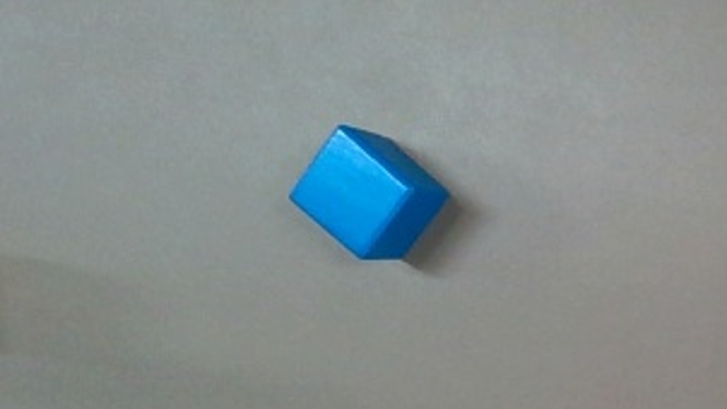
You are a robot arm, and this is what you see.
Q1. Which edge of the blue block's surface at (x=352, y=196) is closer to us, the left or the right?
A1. the right edge

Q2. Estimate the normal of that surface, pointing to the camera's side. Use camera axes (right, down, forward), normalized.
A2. x=-0.44, y=-0.05, z=-0.90

